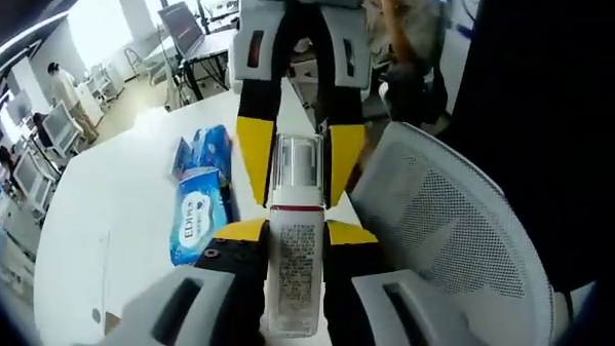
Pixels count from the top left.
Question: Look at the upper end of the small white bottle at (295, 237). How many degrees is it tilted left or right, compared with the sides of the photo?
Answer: 0°

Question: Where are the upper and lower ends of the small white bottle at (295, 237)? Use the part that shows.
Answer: (295, 135) and (295, 337)

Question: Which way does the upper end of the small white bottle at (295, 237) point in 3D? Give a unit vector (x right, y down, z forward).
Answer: (-0.02, -0.94, 0.33)

